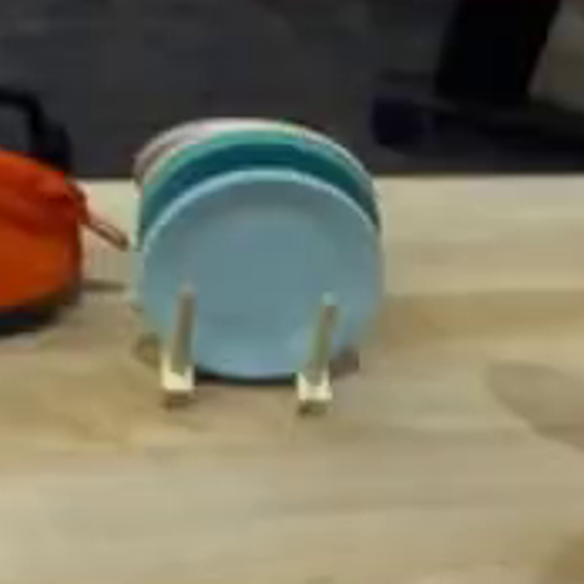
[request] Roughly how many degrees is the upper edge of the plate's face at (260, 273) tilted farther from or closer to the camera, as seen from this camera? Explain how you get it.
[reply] Normal (right, down, forward): x=0.07, y=0.61, z=-0.79
Result: Closer by 37°
